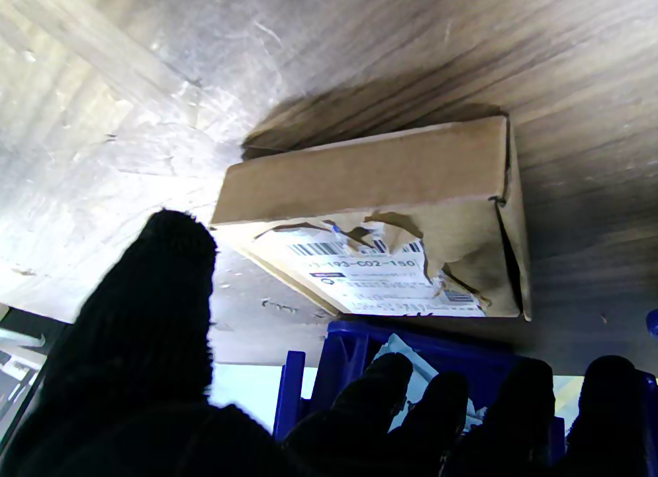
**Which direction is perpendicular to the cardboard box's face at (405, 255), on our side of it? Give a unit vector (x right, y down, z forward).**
[-0.21, 0.85, -0.48]

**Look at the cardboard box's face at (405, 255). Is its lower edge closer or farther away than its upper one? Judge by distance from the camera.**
Farther away.

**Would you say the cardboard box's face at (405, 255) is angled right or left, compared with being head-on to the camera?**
Left.

